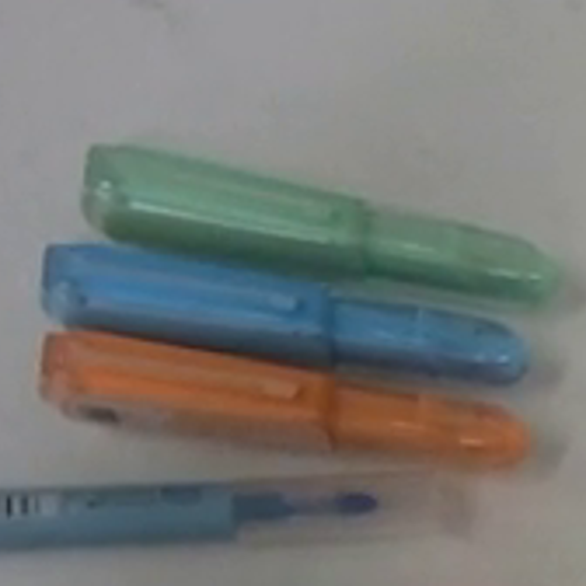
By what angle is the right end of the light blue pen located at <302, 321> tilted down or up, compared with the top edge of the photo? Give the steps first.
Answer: Ends: right <528, 360>; left <42, 277>
Result: Down by 10°.
